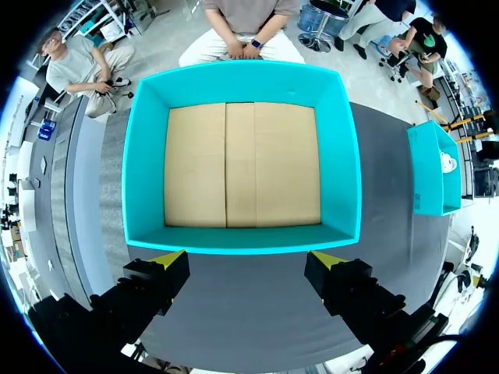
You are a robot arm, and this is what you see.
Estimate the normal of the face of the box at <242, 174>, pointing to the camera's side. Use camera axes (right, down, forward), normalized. [0.02, -0.03, -1.00]
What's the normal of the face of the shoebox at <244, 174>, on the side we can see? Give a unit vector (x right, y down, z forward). [0.02, -0.03, -1.00]
